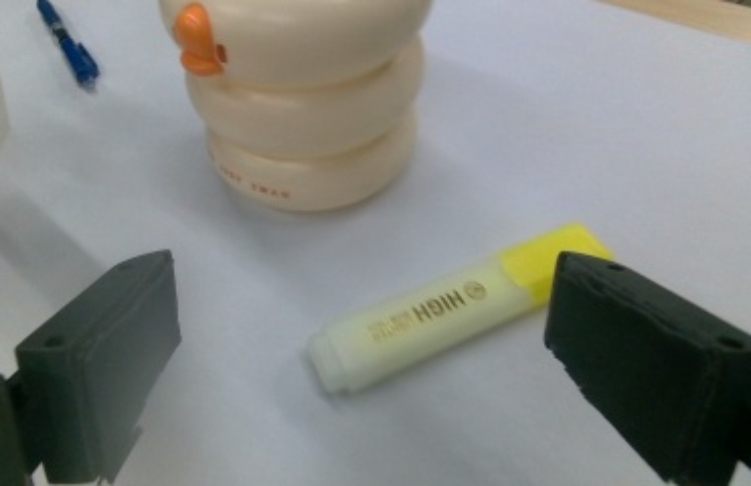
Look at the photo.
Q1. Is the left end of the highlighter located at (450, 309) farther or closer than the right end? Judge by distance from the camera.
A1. Closer

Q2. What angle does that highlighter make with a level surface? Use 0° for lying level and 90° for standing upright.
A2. 0°

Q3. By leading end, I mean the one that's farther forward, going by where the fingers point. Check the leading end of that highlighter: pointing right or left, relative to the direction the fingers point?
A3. Right

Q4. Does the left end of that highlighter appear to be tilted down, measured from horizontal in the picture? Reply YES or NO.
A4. YES

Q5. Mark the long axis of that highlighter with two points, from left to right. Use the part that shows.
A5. (317, 375) and (599, 235)

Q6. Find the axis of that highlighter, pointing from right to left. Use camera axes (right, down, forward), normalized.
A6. x=-0.87, y=0.38, z=-0.32

